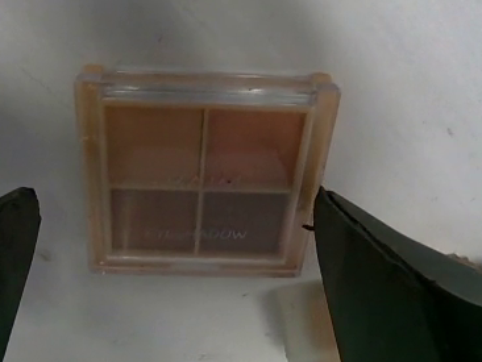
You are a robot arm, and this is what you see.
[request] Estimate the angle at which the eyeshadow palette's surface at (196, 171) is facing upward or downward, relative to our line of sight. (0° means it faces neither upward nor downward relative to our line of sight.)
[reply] Down by 35 deg
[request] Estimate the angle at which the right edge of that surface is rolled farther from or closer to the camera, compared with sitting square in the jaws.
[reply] Farther by 2 deg
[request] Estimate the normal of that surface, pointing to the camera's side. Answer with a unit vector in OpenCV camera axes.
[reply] [0.09, 0.59, -0.80]
